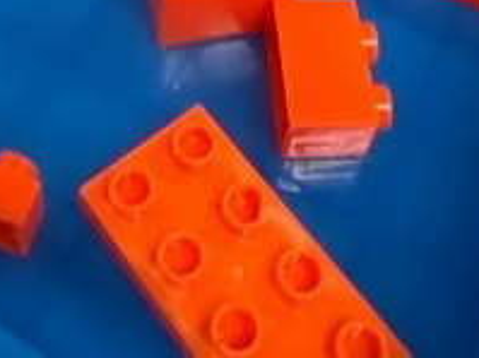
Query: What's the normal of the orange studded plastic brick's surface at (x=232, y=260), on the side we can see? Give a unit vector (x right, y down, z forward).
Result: x=0.04, y=-0.38, z=-0.93
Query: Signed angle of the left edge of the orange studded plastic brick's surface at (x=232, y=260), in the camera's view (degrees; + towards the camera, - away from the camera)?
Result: 2
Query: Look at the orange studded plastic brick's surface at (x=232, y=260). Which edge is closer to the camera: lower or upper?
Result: the lower edge
